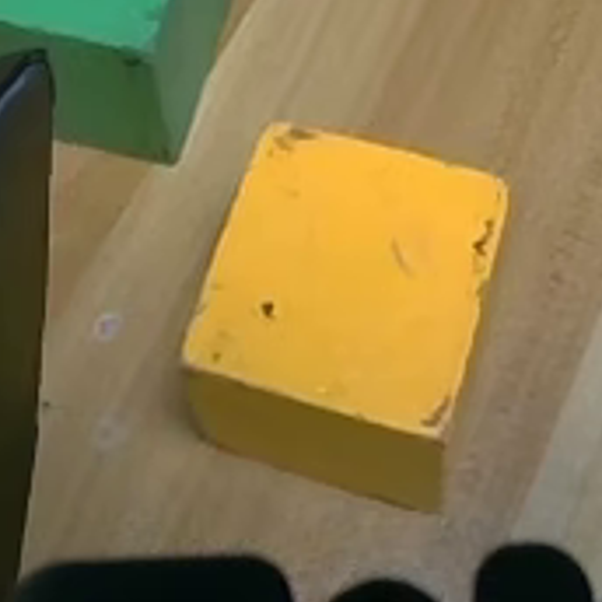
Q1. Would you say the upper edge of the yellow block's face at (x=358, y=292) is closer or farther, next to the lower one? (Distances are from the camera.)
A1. Farther.

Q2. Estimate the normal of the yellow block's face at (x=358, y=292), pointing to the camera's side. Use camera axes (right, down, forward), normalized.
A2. x=-0.03, y=-0.35, z=-0.94

